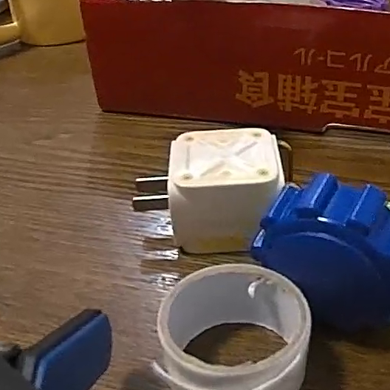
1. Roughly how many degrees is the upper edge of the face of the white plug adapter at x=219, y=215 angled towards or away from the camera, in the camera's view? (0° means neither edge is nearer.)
Towards by 35 degrees.
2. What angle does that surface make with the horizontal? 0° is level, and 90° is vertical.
87 degrees.
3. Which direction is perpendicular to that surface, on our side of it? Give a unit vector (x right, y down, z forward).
(-0.02, 0.55, -0.84)
